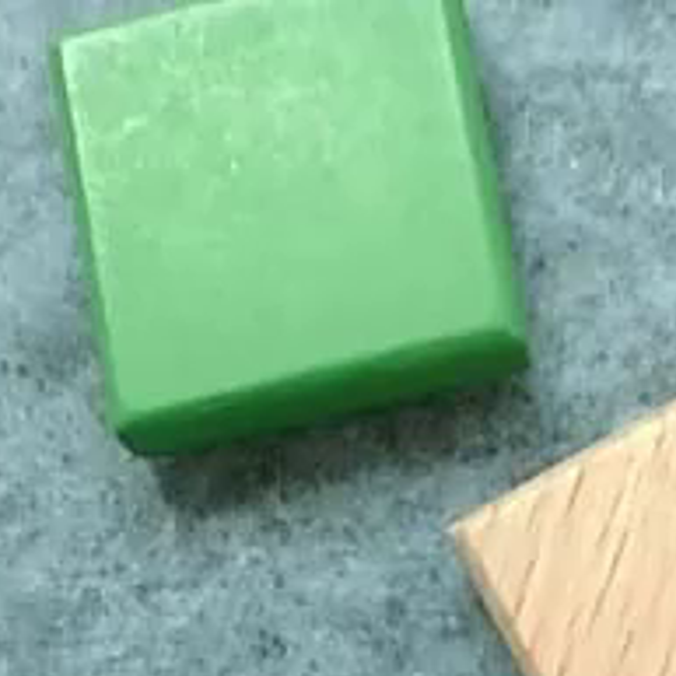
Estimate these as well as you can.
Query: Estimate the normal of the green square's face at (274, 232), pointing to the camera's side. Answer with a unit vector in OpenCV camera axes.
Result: [-0.18, -0.36, -0.92]
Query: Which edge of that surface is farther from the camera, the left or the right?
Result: Left.
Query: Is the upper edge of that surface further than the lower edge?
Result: Yes.
